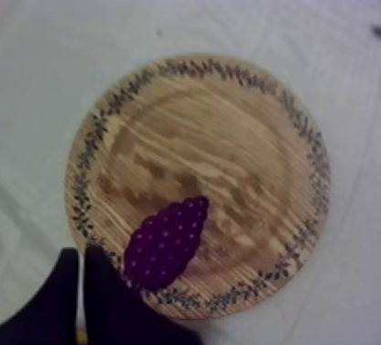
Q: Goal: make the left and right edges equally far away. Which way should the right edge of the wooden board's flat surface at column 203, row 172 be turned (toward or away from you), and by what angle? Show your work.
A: Normal (right, down, forward): [-0.08, -0.25, -0.96]
Result: turn it 3° away from me
